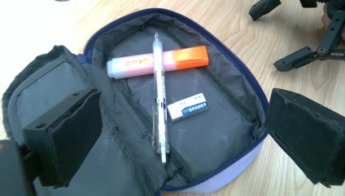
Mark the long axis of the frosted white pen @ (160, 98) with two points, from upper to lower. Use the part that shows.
(157, 33) and (162, 163)
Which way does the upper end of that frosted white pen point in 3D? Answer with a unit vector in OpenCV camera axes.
x=-0.05, y=-0.95, z=0.31
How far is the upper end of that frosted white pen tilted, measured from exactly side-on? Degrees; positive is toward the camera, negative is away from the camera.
-21
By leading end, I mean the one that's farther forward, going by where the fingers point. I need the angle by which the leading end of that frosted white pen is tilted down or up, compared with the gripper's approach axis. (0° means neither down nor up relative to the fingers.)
up by 54 degrees
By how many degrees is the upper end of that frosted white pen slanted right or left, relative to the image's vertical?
left by 2 degrees
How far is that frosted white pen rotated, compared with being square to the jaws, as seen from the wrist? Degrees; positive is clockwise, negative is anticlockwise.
-4
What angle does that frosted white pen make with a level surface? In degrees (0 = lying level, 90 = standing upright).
9 degrees
